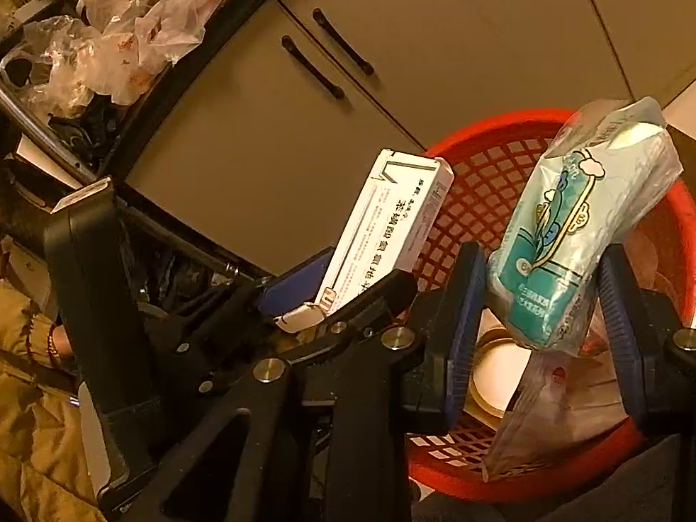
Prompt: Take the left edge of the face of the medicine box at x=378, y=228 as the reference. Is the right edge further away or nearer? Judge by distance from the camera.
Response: nearer

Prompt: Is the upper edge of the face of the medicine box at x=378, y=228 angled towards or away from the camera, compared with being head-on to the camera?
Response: away

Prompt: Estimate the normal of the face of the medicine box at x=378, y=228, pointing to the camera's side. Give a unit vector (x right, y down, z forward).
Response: x=-0.72, y=-0.34, z=-0.60

